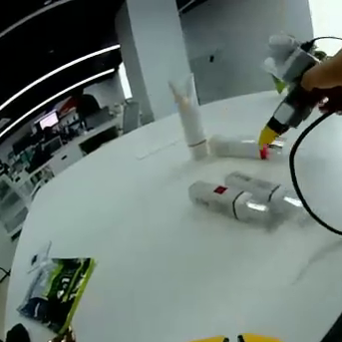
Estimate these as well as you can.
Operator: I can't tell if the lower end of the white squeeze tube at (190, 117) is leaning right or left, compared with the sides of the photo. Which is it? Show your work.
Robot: Ends: lower (200, 158); upper (181, 76)
Result: right
